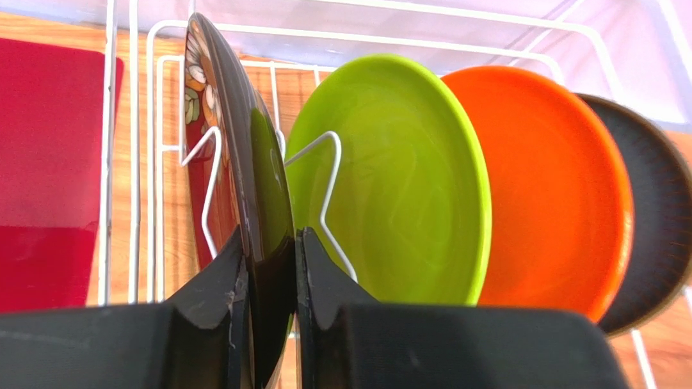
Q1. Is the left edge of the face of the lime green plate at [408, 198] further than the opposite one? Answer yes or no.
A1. Yes.

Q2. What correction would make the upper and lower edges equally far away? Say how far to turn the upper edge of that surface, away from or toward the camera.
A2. Turn it 6 degrees toward the camera.

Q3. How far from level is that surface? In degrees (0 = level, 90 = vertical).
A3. 74 degrees.

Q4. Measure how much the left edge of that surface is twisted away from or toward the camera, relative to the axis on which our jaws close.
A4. 59 degrees away from the camera.

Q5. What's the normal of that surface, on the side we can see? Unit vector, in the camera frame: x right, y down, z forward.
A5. x=-0.78, y=-0.08, z=-0.63

